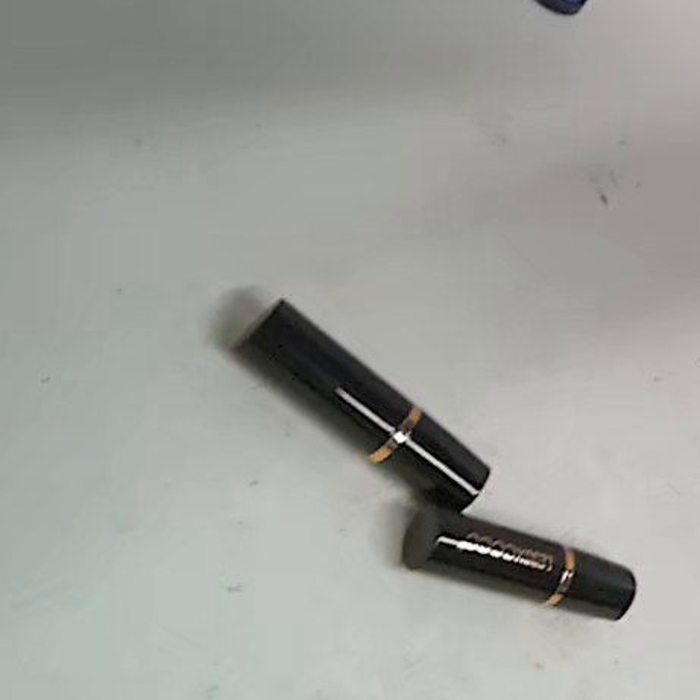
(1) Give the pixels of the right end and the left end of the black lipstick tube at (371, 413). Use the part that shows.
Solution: (475, 498) and (258, 320)
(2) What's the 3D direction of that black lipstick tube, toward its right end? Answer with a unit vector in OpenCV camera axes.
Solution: x=0.73, y=0.66, z=0.14
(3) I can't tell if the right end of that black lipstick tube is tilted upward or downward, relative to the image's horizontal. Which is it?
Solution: downward
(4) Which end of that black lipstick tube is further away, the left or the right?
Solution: the right end
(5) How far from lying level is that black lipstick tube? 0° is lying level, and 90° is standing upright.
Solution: 0 deg
